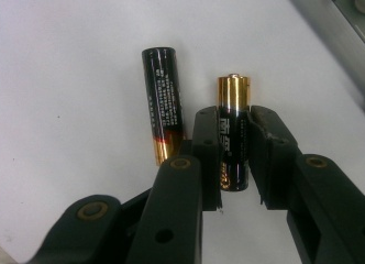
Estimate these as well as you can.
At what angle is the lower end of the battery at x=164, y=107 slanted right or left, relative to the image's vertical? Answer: 6 degrees right.
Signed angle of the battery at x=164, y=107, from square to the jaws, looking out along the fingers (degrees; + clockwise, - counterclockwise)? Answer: -5
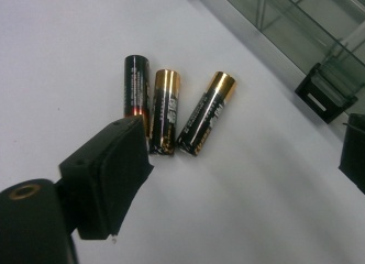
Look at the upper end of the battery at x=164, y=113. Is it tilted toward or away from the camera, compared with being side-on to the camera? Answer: Away from the camera.
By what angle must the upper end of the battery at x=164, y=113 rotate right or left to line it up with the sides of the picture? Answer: Turn it 6 degrees left.
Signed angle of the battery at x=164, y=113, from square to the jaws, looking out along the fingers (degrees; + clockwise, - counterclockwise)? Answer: 4
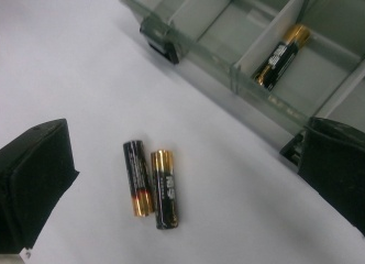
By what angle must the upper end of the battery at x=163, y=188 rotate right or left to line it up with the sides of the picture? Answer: Turn it 5 degrees right.
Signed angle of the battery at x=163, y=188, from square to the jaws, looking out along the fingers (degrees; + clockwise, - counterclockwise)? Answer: -6
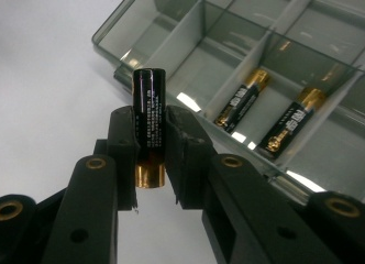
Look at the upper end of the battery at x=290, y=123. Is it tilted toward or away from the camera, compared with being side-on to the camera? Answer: Away from the camera.
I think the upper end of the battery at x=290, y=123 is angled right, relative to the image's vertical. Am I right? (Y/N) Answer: Y
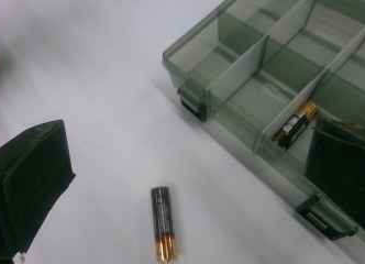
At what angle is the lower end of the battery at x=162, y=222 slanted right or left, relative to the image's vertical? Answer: 6 degrees right.
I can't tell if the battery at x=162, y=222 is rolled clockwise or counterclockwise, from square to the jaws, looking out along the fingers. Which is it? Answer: Counterclockwise.
